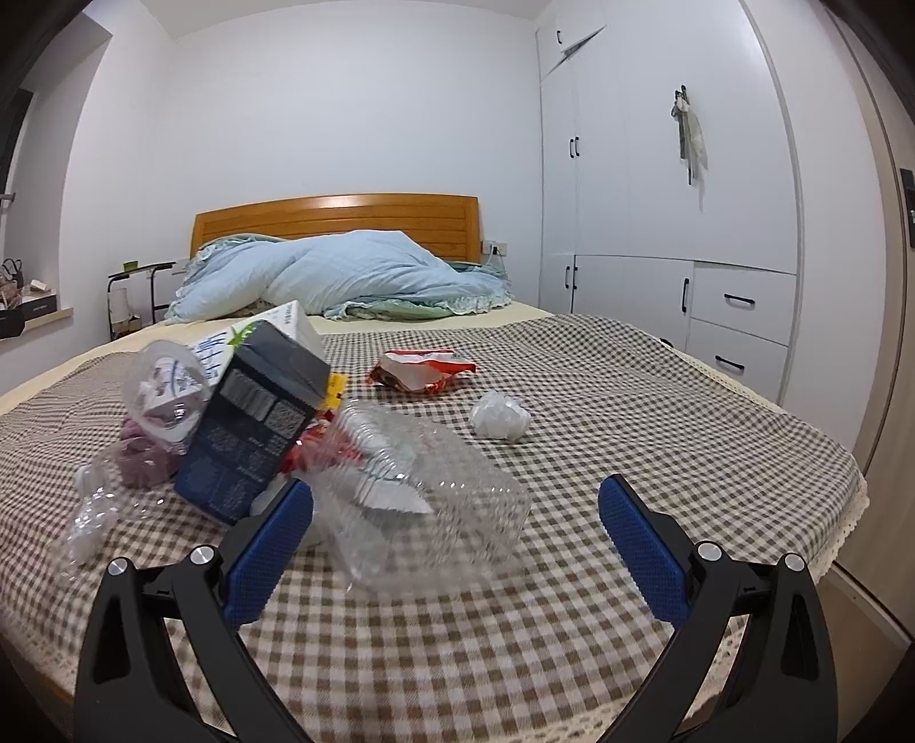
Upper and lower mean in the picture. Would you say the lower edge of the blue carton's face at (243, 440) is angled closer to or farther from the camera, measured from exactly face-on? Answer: Farther
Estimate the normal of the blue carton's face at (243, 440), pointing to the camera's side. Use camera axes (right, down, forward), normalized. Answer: (0.27, 0.31, -0.91)
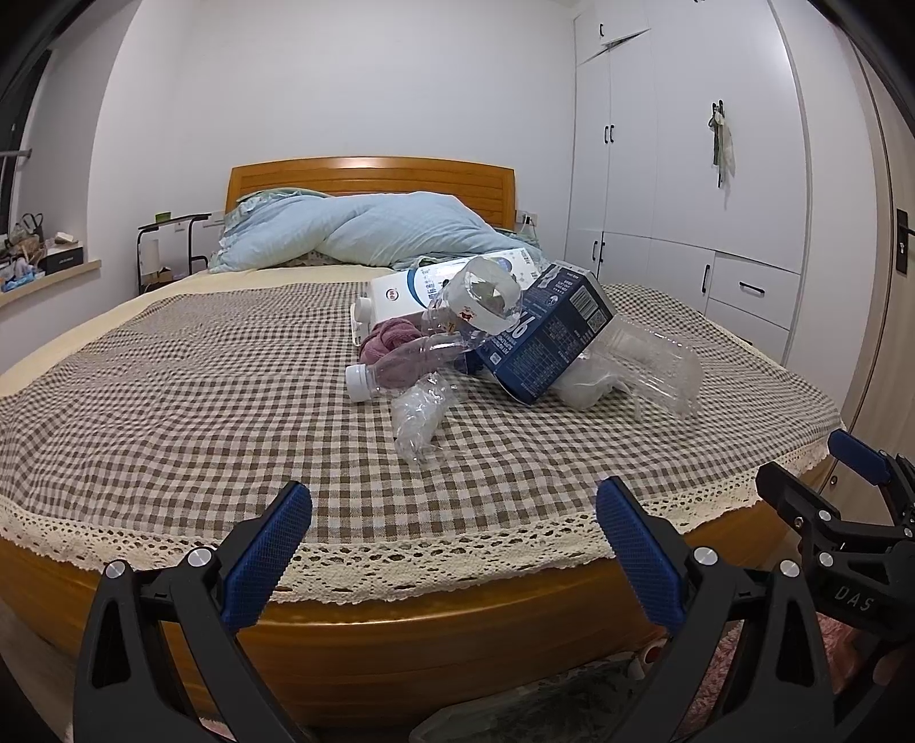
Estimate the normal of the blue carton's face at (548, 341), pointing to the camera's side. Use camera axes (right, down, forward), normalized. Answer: (0.25, 0.42, -0.87)
